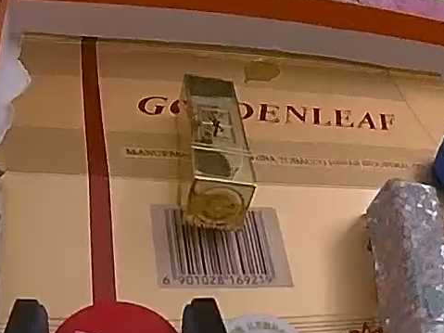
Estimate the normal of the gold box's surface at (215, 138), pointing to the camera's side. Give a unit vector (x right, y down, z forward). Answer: x=0.22, y=-0.78, z=-0.59
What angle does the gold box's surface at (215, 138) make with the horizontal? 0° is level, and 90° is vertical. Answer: 7°
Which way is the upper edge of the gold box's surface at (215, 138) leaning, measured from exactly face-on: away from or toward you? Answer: Away from me
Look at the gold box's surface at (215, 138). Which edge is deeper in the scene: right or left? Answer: The right edge
